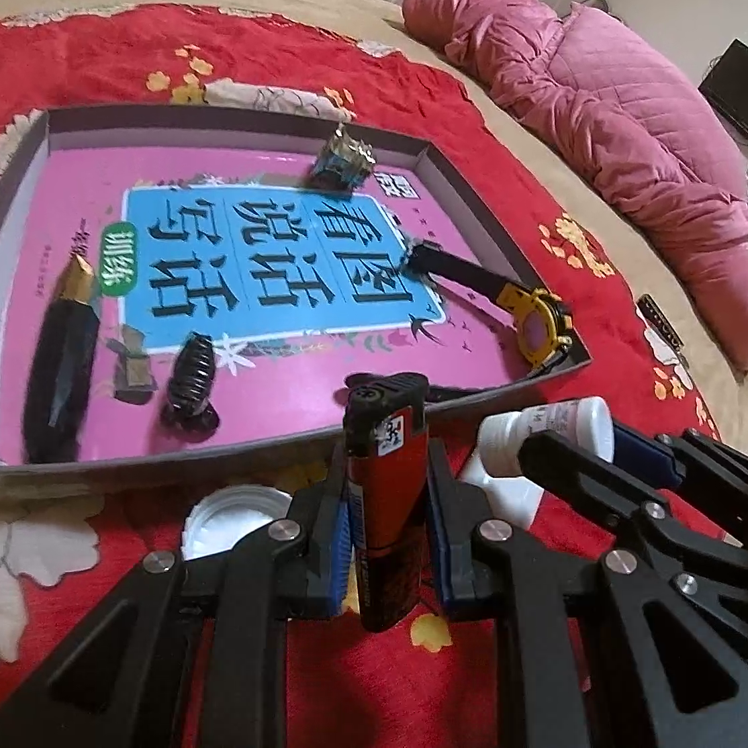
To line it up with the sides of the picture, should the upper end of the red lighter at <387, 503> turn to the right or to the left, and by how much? turn it to the right by 1°
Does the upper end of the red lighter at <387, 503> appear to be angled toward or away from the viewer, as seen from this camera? toward the viewer
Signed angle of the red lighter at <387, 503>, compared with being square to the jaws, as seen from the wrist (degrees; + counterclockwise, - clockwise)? 1
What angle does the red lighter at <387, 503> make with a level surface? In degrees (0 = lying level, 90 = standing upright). 45°
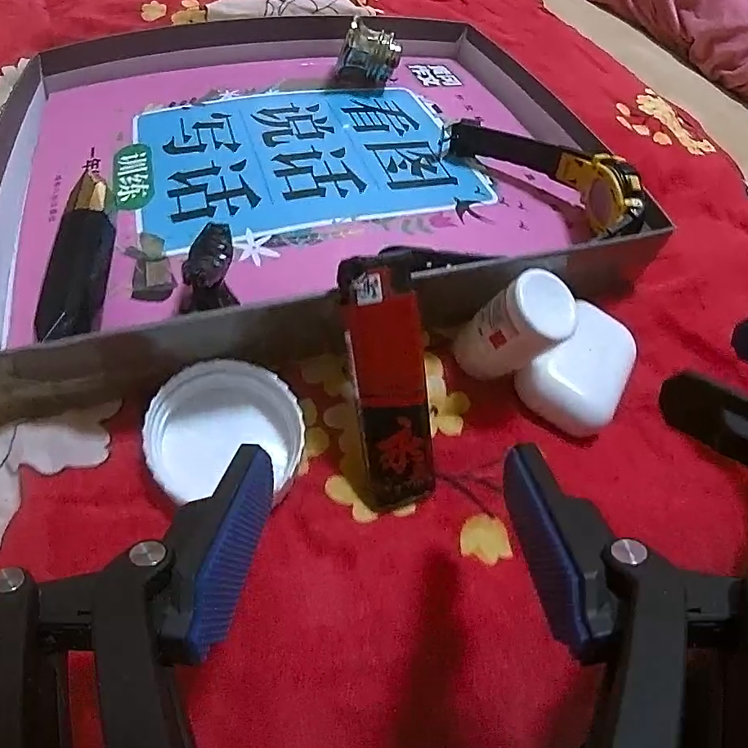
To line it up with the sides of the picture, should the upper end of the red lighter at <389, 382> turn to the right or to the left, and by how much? turn it to the right by 6°
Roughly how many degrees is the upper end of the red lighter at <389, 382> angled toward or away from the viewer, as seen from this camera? toward the viewer by 18°
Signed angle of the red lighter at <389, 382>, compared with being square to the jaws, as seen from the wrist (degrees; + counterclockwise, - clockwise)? 6
